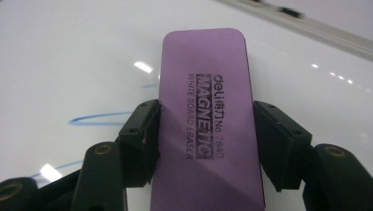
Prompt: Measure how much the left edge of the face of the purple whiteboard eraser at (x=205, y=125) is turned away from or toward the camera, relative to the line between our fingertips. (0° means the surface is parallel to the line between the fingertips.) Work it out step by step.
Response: Normal (right, down, forward): [-0.10, -0.29, -0.95]
Line between the fingertips: [1.00, 0.01, 0.01]
Result: 6 degrees away

